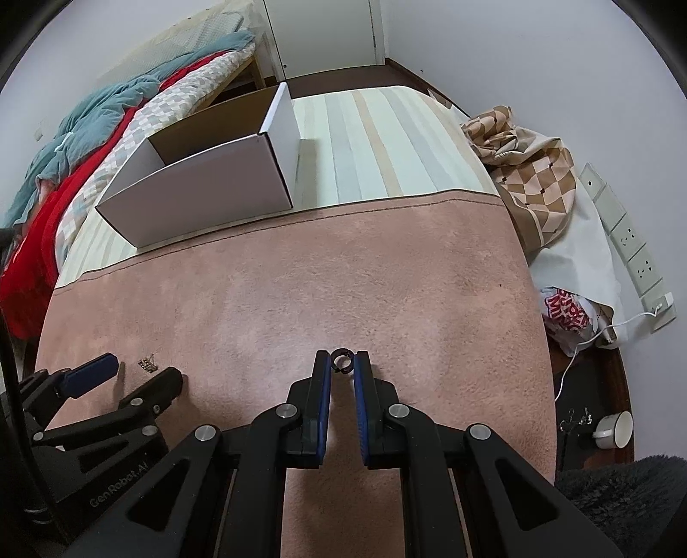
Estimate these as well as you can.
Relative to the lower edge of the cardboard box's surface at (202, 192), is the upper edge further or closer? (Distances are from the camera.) closer
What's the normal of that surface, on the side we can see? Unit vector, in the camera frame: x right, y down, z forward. [0.07, 0.85, -0.53]
